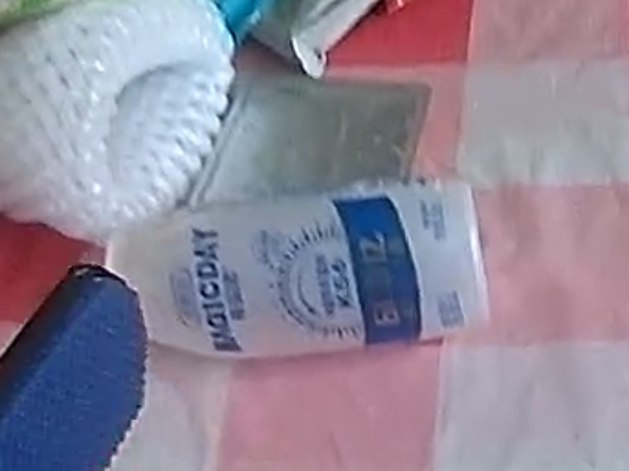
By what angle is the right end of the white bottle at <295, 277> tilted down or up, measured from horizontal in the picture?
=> up by 7°
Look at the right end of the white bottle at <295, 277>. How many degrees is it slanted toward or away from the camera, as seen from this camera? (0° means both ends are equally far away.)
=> toward the camera by 12°
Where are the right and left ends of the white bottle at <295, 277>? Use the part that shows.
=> <481, 252> and <110, 296>
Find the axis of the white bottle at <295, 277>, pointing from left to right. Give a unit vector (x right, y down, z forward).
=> x=0.98, y=-0.13, z=-0.17
